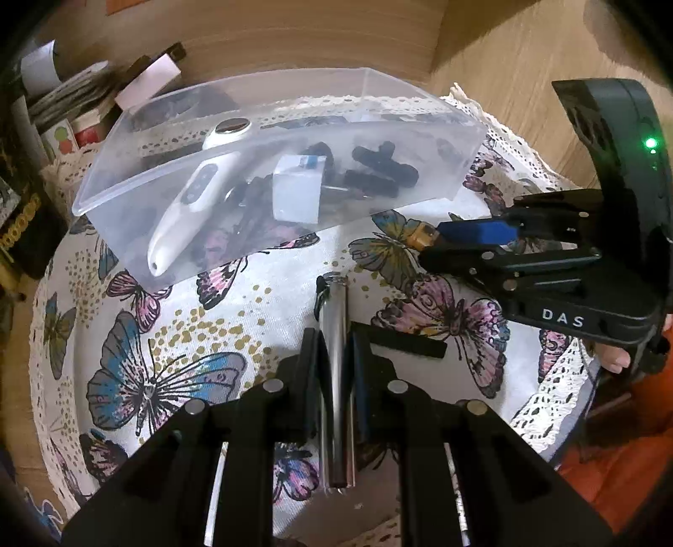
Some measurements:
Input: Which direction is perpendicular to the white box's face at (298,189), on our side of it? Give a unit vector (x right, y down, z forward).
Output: [0.48, 0.78, -0.41]
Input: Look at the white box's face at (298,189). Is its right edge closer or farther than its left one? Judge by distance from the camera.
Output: farther
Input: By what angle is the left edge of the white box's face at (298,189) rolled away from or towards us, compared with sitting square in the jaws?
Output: towards by 29 degrees
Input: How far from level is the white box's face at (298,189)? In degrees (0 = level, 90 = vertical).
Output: 88 degrees
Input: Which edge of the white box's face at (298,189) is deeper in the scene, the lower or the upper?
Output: lower
